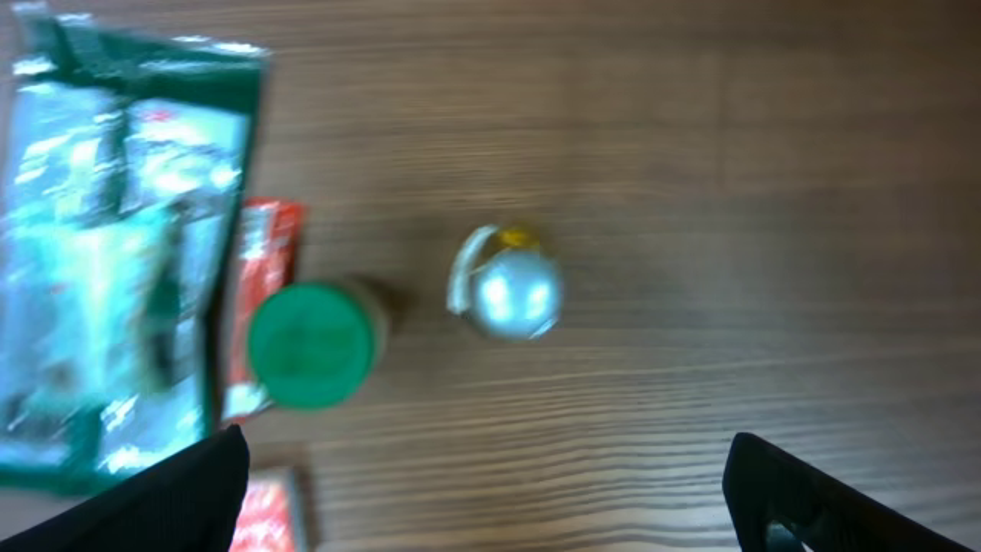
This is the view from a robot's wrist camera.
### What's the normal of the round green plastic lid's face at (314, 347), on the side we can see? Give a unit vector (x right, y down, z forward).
[0.07, 0.05, -1.00]

